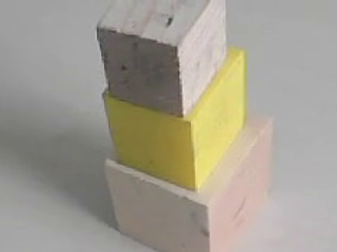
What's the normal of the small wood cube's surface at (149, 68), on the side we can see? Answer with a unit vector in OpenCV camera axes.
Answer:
[-0.47, 0.66, -0.59]
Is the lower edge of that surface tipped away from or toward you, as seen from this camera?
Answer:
away from me
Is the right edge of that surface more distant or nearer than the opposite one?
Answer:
nearer
